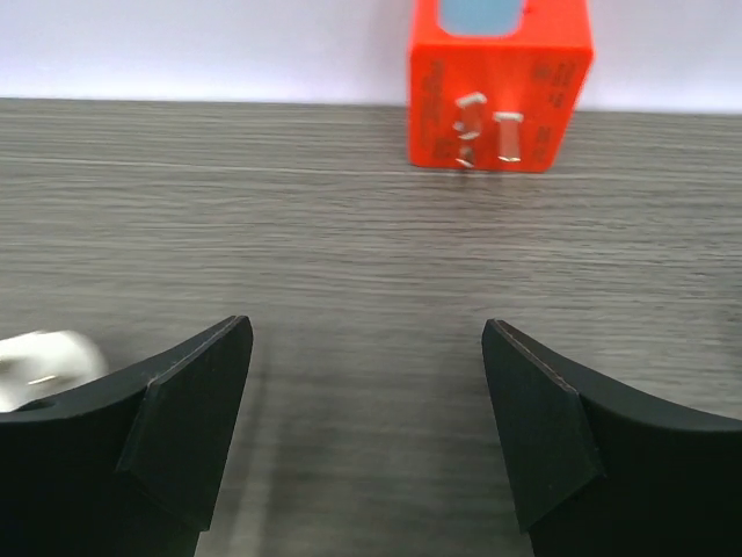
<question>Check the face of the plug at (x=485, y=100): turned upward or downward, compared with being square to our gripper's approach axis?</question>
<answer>down</answer>
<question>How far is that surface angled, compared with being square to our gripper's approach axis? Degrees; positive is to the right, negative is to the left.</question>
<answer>-3</answer>
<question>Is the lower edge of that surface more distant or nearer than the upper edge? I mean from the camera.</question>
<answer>more distant</answer>
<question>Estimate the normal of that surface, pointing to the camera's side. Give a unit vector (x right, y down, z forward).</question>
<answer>x=-0.06, y=0.90, z=-0.44</answer>
